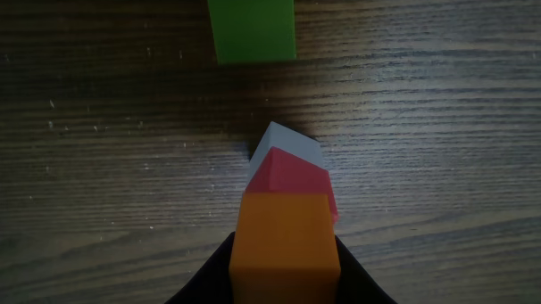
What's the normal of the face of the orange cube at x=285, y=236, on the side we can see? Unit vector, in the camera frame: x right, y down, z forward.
x=0.03, y=-0.75, z=-0.66
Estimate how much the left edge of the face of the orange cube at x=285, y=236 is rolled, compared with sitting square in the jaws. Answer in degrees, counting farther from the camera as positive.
-2
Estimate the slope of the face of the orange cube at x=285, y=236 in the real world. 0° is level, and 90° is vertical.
79 deg
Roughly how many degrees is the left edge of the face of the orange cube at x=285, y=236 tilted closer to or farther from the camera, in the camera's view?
4 deg closer to the camera
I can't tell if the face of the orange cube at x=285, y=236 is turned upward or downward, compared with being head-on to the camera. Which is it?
Upward
